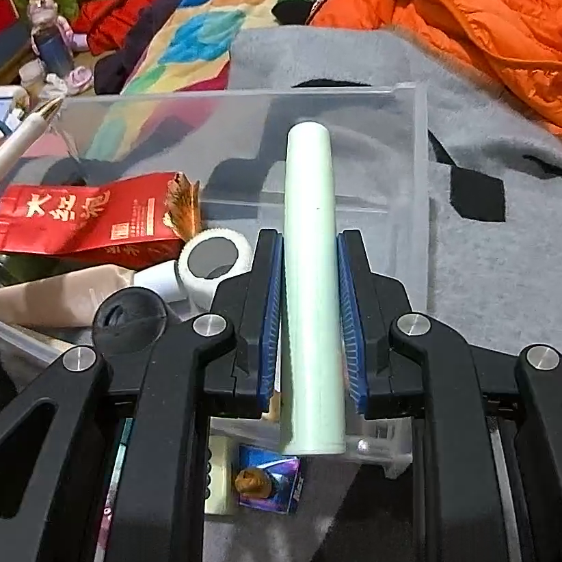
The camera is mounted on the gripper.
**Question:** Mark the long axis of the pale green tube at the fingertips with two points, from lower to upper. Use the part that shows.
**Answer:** [312, 454] and [308, 122]

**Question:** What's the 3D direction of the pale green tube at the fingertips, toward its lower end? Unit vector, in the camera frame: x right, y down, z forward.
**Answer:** x=-0.03, y=0.91, z=-0.42

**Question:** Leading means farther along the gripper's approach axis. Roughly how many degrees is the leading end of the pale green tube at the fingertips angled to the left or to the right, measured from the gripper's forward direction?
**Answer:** 0°

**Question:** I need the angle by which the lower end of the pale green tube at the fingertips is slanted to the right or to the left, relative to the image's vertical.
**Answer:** Right by 1°

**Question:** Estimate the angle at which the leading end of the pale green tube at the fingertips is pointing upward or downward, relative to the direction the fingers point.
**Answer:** Up by 31°

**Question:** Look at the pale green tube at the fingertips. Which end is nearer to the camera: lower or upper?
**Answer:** Lower

